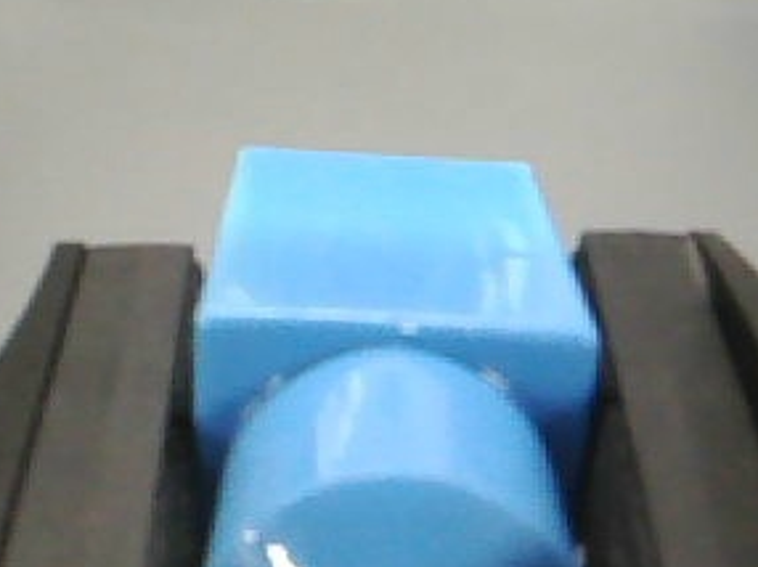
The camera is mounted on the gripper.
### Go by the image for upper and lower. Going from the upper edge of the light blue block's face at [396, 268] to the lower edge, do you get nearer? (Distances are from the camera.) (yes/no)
yes

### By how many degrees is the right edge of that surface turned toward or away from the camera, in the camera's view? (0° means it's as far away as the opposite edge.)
8° away

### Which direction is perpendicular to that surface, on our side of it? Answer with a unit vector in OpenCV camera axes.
x=0.08, y=-0.80, z=-0.60

